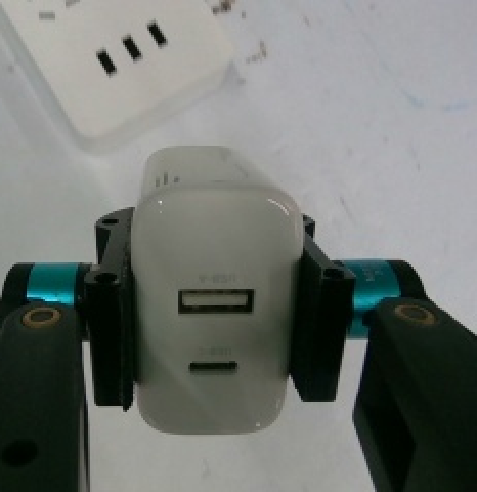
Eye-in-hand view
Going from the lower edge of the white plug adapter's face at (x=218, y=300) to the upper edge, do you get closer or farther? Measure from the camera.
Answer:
closer
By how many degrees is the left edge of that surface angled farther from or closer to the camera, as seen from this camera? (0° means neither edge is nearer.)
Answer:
closer by 7°
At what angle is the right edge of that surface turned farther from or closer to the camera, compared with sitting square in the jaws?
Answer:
closer by 1°
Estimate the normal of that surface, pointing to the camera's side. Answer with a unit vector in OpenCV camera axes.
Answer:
[0.16, 0.28, -0.95]
